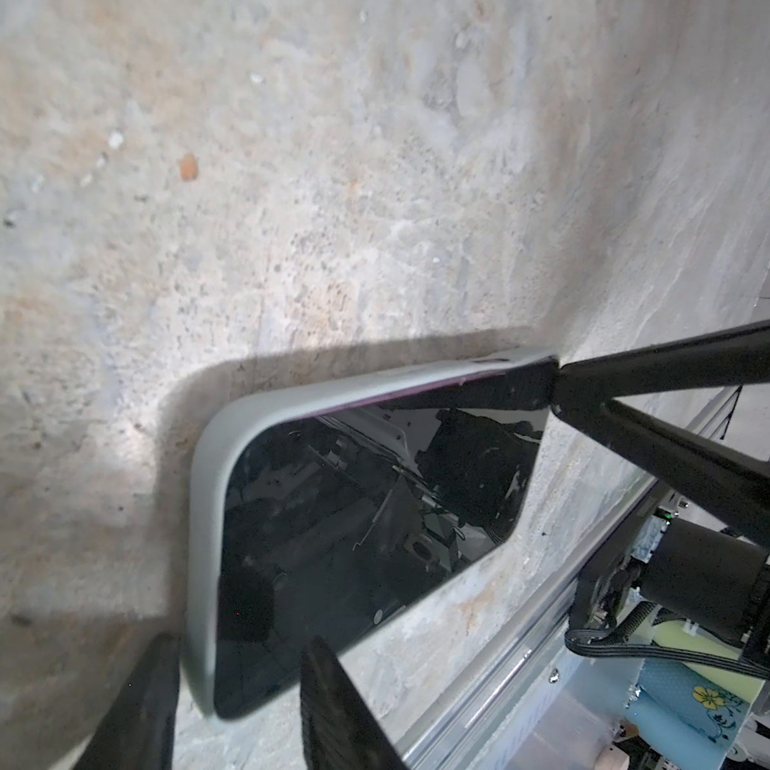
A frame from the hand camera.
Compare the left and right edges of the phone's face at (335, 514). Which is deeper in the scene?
the right edge

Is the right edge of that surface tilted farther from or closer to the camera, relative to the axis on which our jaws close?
farther from the camera

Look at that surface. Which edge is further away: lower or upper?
the lower edge

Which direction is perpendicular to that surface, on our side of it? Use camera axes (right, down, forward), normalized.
[0.79, 0.26, -0.55]

